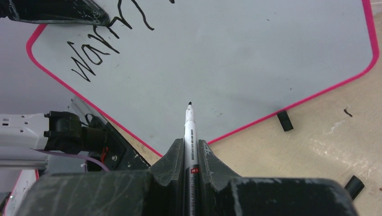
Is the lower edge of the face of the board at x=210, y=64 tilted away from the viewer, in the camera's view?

yep

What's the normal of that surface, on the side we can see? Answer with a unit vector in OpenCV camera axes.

x=-0.06, y=0.65, z=-0.76

